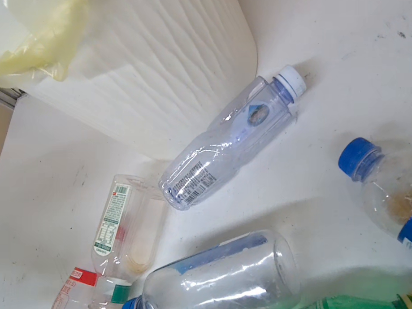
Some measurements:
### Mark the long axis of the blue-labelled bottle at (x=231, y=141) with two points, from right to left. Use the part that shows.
(x=299, y=74) and (x=168, y=202)

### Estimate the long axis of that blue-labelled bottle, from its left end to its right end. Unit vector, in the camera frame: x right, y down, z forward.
(0.74, -0.67, -0.08)

